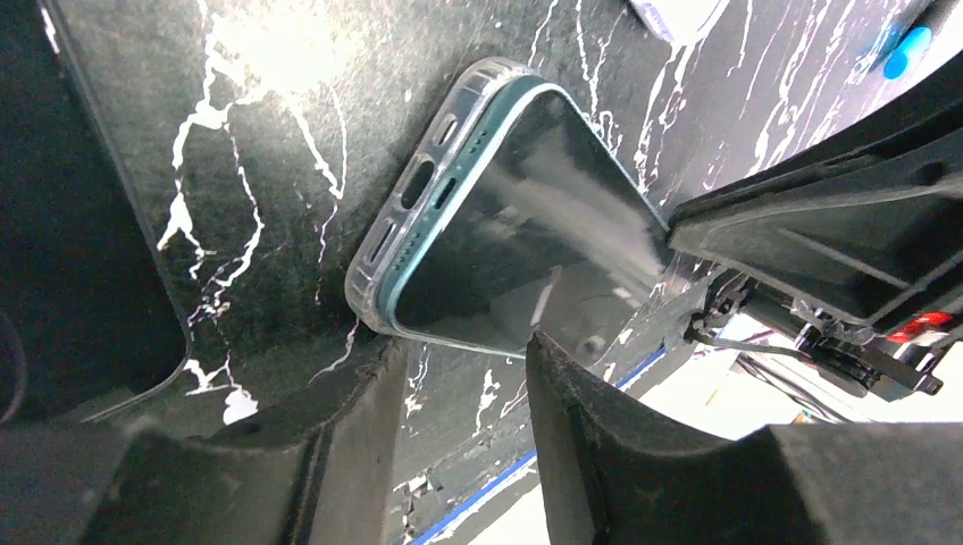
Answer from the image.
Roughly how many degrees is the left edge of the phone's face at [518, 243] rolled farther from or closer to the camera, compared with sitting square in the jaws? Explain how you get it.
Normal (right, down, forward): x=0.65, y=0.53, z=-0.54
Line between the fingertips: x=1.00, y=0.00, z=0.02
Result: closer by 40 deg
